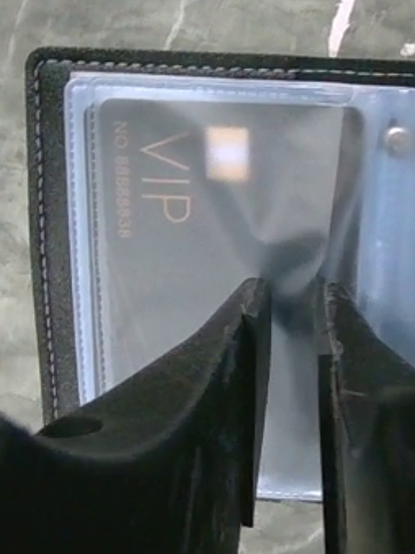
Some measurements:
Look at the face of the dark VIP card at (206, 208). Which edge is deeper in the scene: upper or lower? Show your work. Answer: Normal (right, down, forward): (-0.29, 0.30, -0.91)
Result: lower
